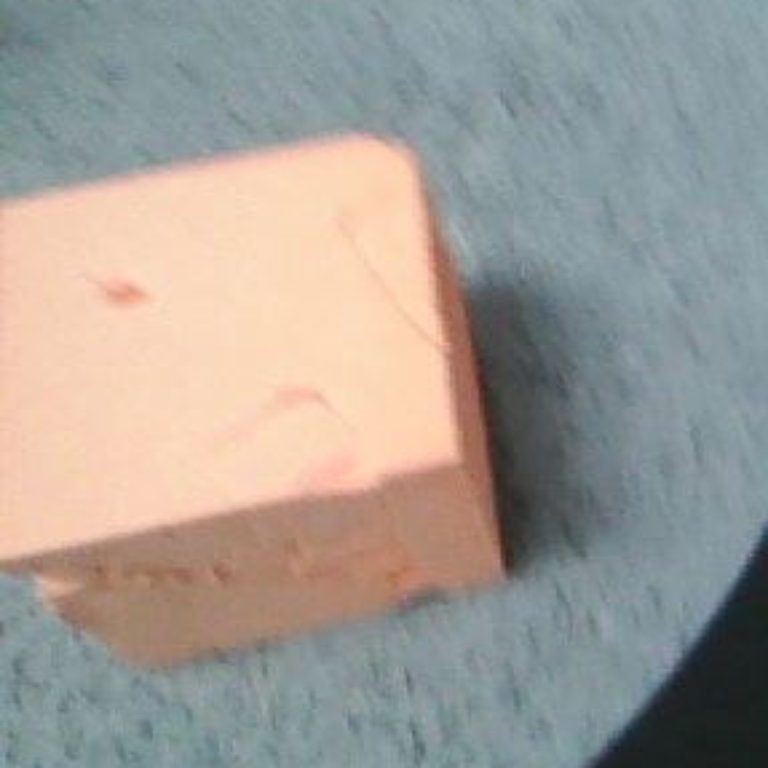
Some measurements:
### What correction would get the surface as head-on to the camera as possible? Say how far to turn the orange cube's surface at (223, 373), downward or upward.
turn it 26 degrees downward

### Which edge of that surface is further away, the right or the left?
the left edge

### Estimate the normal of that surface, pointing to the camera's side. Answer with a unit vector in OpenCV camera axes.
[-0.19, -0.41, -0.89]

